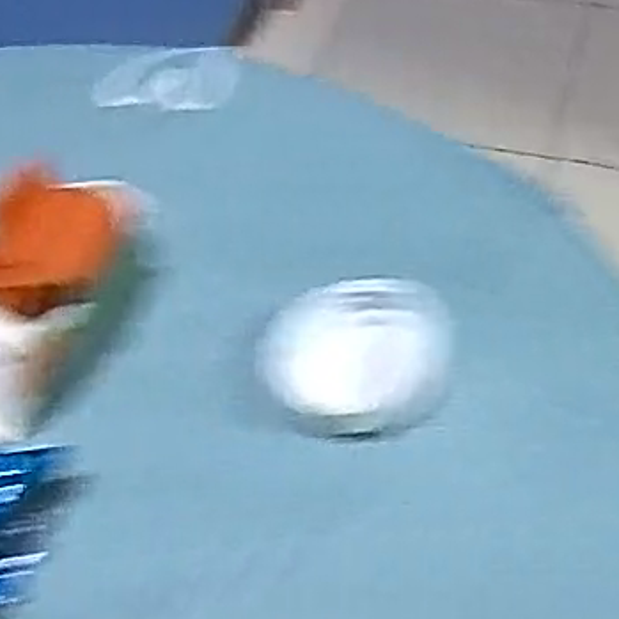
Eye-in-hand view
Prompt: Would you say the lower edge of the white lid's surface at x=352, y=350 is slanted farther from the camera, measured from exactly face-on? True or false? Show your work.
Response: Normal (right, down, forward): x=-0.19, y=-0.58, z=-0.79
Result: False.

